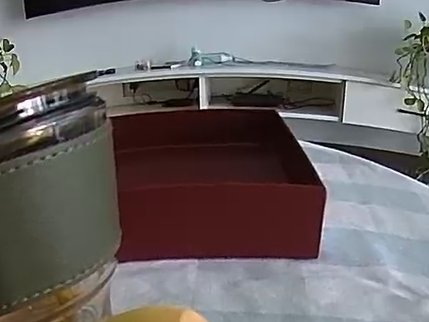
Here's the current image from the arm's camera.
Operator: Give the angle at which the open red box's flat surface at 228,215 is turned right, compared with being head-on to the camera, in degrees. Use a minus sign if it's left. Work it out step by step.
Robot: Normal (right, down, forward): x=-0.01, y=0.26, z=-0.97
Result: 1
